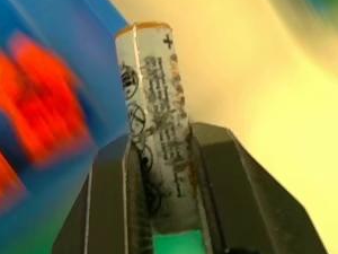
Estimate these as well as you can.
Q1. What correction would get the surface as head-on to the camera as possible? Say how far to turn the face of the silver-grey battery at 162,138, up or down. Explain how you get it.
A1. Normal (right, down, forward): (0.04, -0.16, -0.99)
Result: turn it 8° down

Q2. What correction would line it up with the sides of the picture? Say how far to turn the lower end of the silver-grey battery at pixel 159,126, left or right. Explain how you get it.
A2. Ends: lower 178,232; upper 139,23
Result: turn it 11° left

